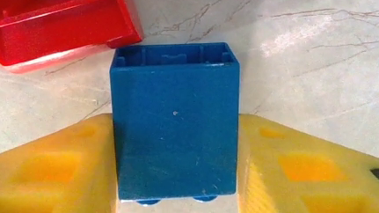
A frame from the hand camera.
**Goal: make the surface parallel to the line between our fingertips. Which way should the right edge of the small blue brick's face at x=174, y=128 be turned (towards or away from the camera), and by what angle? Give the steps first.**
Normal (right, down, forward): (0.05, 0.45, -0.89)
Line between the fingertips: (1.00, -0.01, 0.04)
Result: 0°

